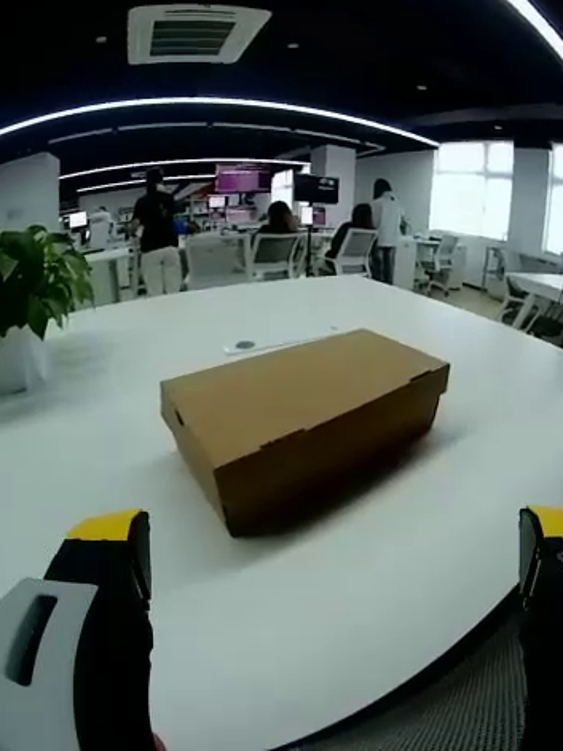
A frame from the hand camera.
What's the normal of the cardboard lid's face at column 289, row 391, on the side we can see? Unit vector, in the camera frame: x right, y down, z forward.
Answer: [-0.03, -0.89, -0.46]
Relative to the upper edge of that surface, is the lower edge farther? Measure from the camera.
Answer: No.
